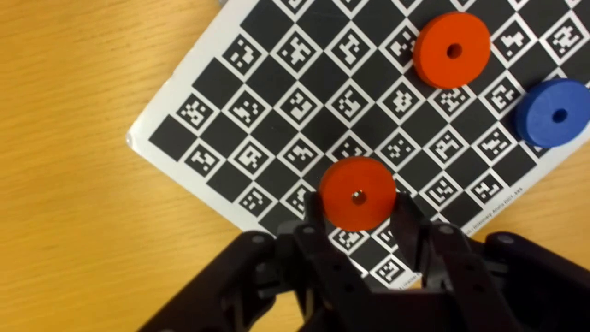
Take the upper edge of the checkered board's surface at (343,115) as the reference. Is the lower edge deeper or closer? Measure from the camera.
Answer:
Deeper.
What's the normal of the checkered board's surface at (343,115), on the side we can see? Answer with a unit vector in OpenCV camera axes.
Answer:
[0.03, 0.34, -0.94]
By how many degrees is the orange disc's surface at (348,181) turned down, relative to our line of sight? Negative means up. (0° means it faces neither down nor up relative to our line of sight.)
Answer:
16
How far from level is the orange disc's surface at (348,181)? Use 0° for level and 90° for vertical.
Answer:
7 degrees.
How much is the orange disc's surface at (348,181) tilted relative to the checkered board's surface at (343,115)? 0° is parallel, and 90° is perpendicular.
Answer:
7 degrees.
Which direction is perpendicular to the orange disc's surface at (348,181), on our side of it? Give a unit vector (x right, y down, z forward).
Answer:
[-0.01, 0.24, -0.97]
